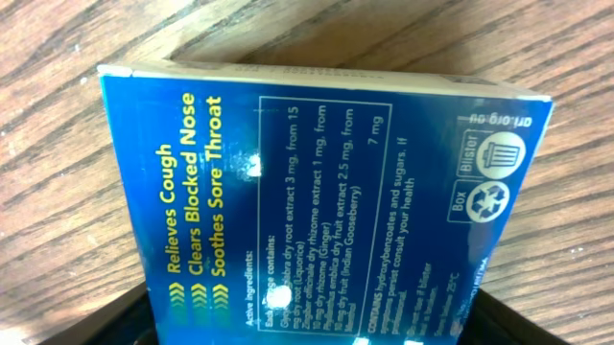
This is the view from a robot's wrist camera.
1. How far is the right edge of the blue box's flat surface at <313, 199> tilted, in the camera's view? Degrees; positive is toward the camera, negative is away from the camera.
-1
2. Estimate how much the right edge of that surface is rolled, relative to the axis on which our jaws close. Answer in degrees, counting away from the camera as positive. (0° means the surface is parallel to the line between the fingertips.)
0
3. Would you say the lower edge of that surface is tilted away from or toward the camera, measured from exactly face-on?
away
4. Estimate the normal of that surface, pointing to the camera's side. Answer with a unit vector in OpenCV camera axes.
x=-0.01, y=0.33, z=-0.95
